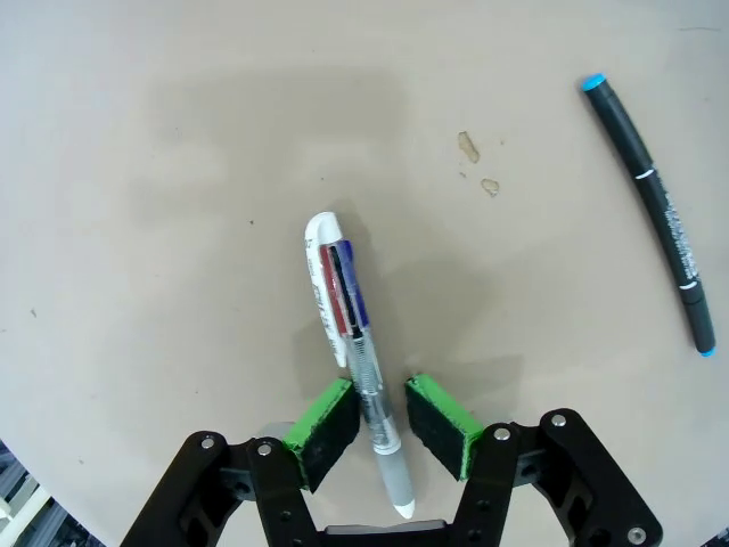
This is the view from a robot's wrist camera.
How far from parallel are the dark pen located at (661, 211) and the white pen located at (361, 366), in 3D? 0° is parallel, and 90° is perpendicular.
26 deg
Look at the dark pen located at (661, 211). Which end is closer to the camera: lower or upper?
Upper
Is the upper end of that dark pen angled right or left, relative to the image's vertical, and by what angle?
23 deg left
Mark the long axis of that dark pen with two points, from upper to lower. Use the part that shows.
(589, 77) and (709, 355)
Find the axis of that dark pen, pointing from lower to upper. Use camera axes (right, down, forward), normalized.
[-0.64, -0.73, -0.24]
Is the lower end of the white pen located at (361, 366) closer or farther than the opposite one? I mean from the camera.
Farther
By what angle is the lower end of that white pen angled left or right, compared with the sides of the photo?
17 deg right
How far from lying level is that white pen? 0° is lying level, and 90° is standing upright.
1 deg
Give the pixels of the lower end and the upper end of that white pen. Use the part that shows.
(410, 518) and (316, 214)
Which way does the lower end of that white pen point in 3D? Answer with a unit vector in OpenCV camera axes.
[0.25, 0.91, 0.32]
